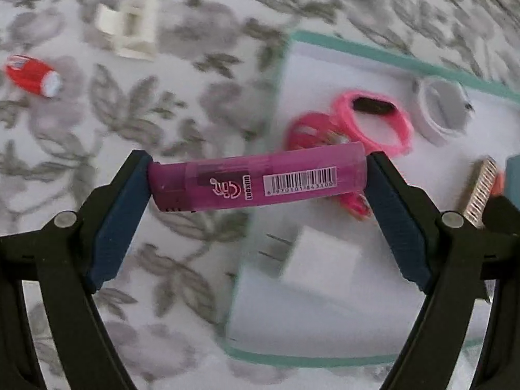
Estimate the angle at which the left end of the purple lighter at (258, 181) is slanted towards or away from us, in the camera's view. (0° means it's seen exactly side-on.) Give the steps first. Ends: left (149, 192); right (366, 162)
Axis, right to left (right, down, forward): (-0.99, 0.14, 0.00)
Result: 0°.
